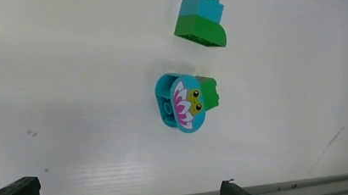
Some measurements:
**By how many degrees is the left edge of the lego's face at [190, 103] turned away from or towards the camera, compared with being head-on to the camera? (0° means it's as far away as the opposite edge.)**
Towards the camera by 37 degrees

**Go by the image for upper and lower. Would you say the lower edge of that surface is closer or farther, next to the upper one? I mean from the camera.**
Farther

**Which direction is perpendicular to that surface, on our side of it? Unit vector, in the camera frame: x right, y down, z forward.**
(0.55, 0.12, -0.82)

